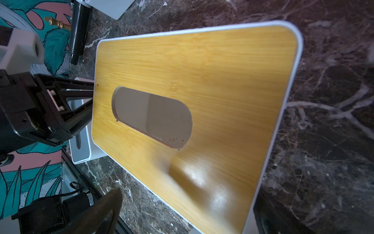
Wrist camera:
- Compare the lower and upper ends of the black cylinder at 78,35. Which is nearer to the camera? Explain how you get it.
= Ends: upper 82,3; lower 73,64
Axis, lower to upper (right, down, forward): x=0.53, y=-0.73, z=-0.42
Result: the upper end
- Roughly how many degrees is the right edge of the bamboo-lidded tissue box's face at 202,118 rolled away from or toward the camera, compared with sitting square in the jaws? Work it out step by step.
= Normal (right, down, forward): x=-0.53, y=0.00, z=-0.85
Line between the fingertips: x=1.00, y=0.01, z=0.01
Result: toward the camera by 33°
